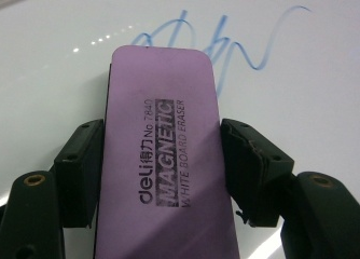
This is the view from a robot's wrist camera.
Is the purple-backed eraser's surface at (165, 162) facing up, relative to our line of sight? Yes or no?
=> yes
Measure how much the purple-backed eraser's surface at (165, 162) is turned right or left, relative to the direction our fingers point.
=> right by 5°
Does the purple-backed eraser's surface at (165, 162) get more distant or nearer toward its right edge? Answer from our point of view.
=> more distant
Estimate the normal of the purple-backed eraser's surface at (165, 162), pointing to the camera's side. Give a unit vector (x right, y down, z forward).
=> [0.22, -0.40, -0.89]
